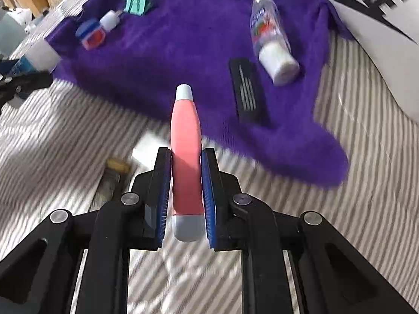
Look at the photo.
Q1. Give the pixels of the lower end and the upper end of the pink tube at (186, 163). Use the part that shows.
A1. (188, 241) and (184, 84)

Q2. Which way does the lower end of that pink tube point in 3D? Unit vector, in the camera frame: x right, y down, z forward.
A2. x=0.06, y=0.98, z=-0.21

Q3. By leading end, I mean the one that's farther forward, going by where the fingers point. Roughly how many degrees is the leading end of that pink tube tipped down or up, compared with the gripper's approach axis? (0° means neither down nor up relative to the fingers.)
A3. 48 degrees up.

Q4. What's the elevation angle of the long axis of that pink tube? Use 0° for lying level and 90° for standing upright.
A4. 7 degrees.

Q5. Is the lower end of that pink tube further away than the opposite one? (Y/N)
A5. N

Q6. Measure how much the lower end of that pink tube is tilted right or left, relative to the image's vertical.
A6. 1 degree right.

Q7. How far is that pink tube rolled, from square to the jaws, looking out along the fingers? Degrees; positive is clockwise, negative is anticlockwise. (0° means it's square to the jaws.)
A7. -2

